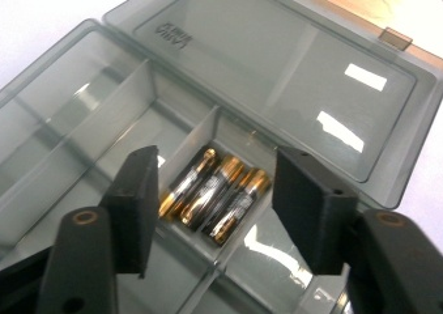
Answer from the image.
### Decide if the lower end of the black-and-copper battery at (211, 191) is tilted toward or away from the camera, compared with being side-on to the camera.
Toward.

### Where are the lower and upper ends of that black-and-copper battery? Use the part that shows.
(183, 222) and (239, 159)

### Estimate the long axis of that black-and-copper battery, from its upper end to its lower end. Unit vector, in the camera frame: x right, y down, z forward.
[-0.64, 0.71, -0.30]

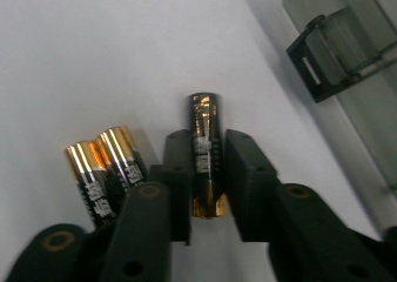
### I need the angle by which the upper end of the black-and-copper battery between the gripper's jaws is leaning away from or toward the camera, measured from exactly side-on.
Away by 1°.

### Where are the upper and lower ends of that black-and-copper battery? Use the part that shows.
(203, 93) and (211, 217)

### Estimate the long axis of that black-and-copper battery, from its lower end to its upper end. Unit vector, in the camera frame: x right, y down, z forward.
[-0.06, -1.00, 0.07]

